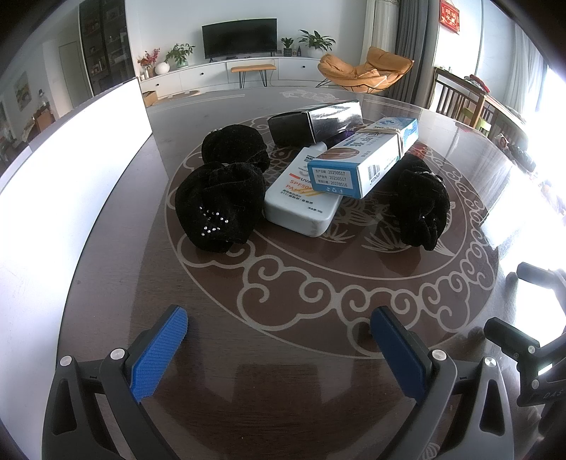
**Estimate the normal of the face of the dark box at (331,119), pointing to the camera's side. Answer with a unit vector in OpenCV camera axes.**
[0.74, 0.19, -0.65]

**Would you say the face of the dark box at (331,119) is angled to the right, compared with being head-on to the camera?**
Yes

